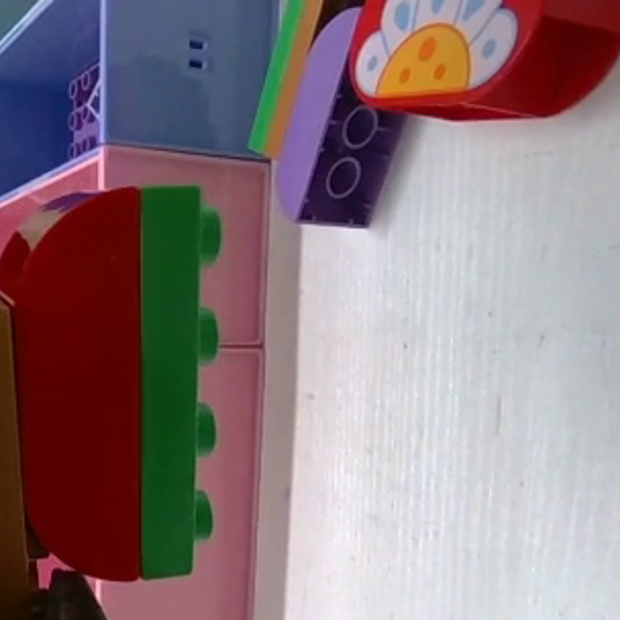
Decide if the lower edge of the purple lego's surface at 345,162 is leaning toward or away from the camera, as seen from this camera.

Away

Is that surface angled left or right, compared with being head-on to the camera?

Right

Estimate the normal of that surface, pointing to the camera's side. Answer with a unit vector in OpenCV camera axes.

[0.58, 0.39, -0.72]

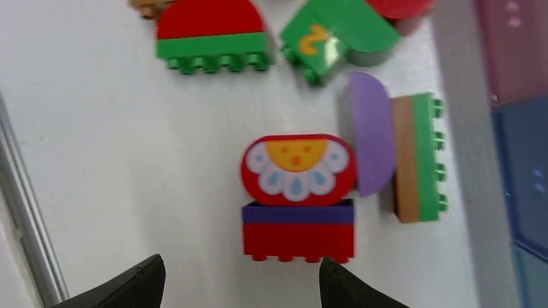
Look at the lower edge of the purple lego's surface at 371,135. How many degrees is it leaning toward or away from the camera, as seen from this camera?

2° toward

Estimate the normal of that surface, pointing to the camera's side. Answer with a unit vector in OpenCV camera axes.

[-0.18, 0.00, -0.98]

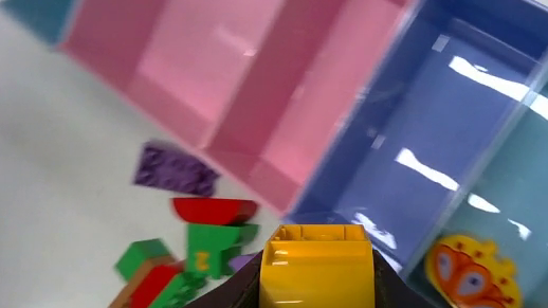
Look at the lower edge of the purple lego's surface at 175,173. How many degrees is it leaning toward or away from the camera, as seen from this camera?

14° away

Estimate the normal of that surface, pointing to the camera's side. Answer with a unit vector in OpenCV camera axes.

[0.53, 0.20, -0.82]

